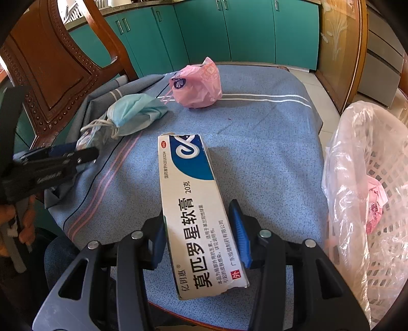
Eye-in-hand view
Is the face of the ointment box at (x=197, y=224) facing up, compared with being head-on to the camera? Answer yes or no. Yes.
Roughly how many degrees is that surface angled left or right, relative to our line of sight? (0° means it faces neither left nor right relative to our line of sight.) 0°.
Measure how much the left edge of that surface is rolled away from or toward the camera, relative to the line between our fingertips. Toward the camera by 1°.
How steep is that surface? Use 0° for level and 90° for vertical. 15°.
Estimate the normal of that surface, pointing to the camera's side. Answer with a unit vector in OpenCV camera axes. x=0.03, y=-0.63, z=-0.78
